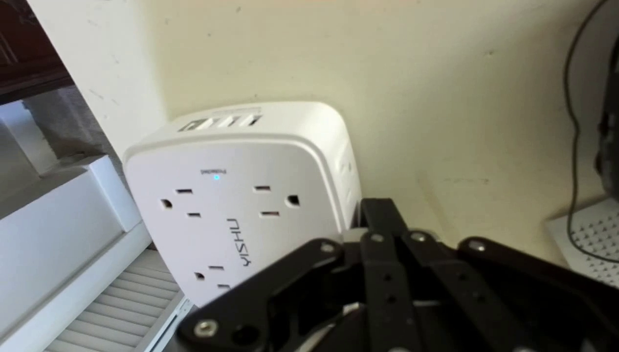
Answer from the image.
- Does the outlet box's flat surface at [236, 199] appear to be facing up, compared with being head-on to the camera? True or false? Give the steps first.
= Normal (right, down, forward): x=-0.26, y=0.51, z=-0.82
Result: false
